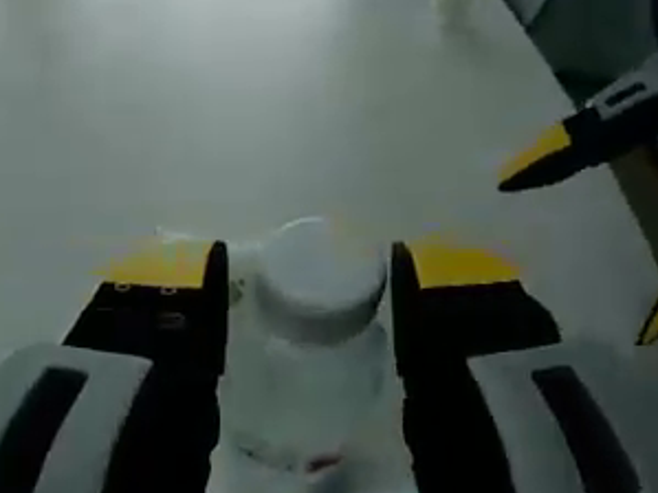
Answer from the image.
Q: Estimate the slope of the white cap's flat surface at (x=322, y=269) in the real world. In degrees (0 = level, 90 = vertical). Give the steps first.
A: Normal (right, down, forward): [0.01, -0.72, -0.69]
Up: [0.07, -0.61, -0.79]
Result: 9 degrees
